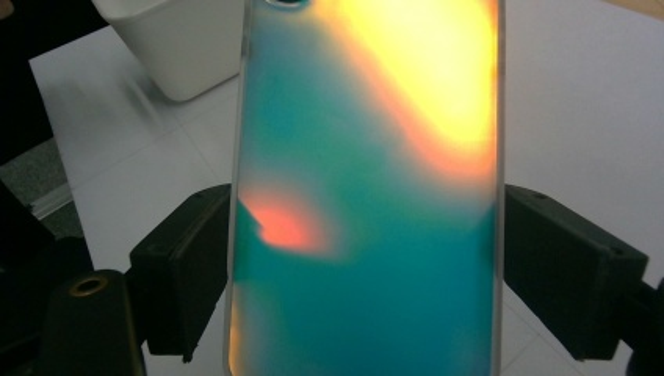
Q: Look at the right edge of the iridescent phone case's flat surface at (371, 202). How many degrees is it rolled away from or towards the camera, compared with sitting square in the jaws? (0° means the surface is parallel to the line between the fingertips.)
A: 0 deg
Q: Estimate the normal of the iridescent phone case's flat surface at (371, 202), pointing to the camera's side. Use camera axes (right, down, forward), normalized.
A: x=0.01, y=-0.03, z=-1.00
